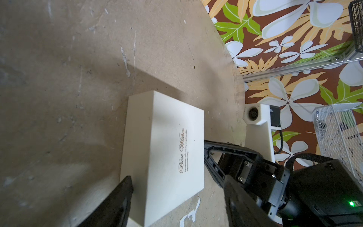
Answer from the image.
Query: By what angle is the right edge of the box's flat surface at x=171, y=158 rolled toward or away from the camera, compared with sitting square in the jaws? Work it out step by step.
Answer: Normal (right, down, forward): x=0.80, y=-0.07, z=-0.60
Line between the fingertips: x=1.00, y=0.00, z=0.01
Result: 52 deg away
